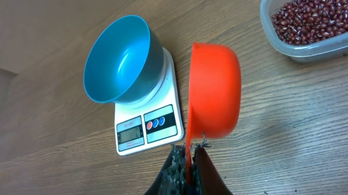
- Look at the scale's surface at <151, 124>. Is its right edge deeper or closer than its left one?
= Closer
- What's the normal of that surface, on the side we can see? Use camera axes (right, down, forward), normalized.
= [-0.55, -0.18, -0.82]
